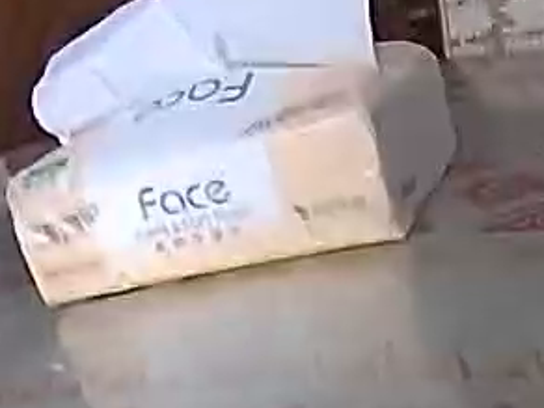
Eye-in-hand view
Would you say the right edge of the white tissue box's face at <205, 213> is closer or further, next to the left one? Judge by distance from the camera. closer
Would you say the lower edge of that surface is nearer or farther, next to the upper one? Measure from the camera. farther
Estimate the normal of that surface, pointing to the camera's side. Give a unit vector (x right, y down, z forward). x=-0.34, y=0.33, z=-0.88
